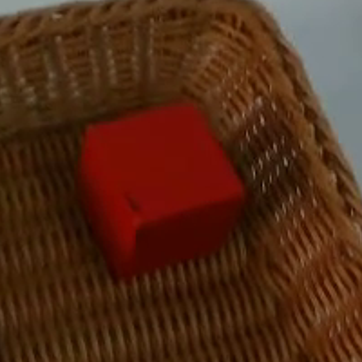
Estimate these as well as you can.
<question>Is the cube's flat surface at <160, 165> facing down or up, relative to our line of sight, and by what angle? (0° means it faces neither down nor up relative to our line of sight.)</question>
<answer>Up by 32 degrees.</answer>
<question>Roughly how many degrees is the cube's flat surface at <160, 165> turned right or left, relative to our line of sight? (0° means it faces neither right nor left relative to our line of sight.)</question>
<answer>Right by 11 degrees.</answer>
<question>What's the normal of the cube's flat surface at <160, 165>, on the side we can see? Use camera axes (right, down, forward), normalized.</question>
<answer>(0.18, -0.51, -0.84)</answer>
